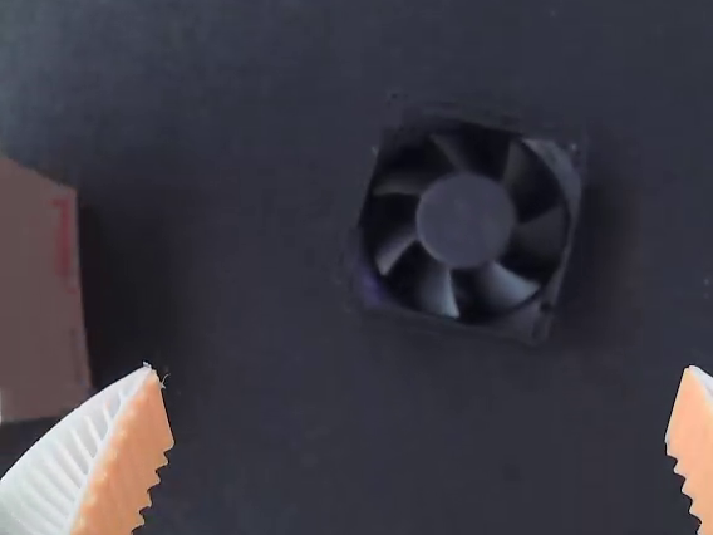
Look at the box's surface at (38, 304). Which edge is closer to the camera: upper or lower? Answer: lower
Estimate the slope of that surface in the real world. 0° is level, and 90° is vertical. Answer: 87 degrees
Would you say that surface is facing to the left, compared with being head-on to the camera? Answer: no
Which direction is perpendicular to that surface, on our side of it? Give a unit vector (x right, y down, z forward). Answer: x=0.98, y=-0.17, z=-0.09
